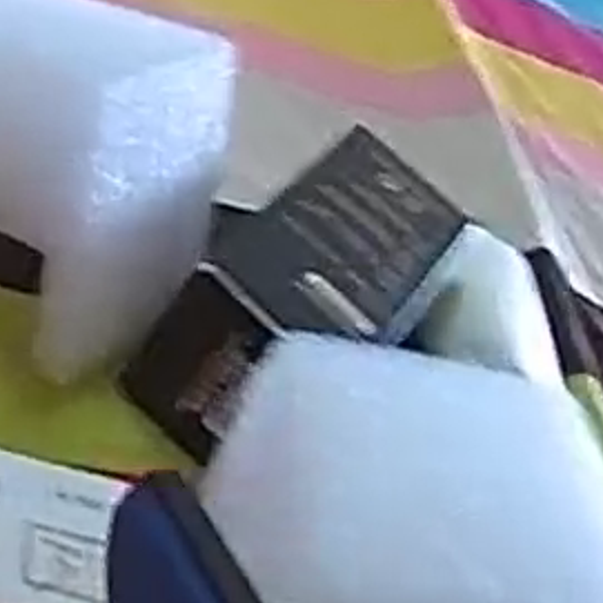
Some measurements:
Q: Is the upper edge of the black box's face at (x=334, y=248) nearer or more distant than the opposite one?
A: more distant
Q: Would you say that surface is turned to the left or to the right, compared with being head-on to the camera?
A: right
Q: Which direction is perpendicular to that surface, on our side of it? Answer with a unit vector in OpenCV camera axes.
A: (0.51, -0.64, -0.57)
